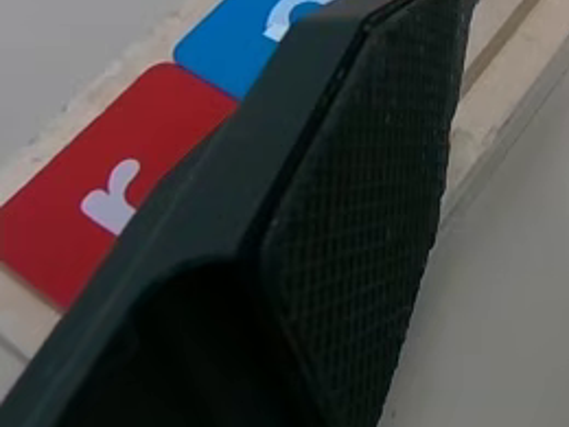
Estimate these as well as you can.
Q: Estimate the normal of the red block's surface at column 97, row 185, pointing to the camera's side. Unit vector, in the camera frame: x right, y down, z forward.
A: (-0.42, -0.36, -0.84)
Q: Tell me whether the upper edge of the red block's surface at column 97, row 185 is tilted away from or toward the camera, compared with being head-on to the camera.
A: away
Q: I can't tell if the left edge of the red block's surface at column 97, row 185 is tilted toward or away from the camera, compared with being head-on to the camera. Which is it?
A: away
